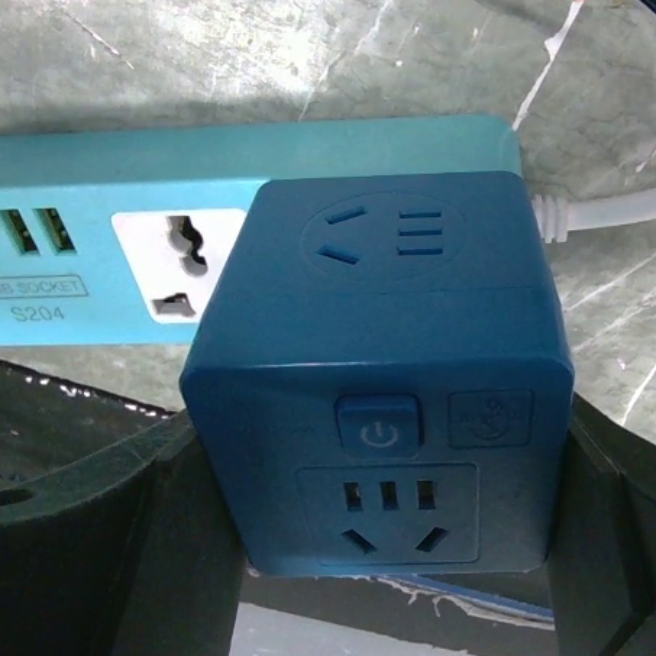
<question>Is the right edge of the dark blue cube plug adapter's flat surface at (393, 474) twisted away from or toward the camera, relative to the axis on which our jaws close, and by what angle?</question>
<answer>1 degree away from the camera</answer>
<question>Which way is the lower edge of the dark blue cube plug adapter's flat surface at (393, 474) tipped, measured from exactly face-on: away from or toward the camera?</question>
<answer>away from the camera</answer>
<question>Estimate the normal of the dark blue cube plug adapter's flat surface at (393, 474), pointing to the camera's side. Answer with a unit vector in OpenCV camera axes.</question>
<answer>(-0.12, 0.61, -0.79)</answer>
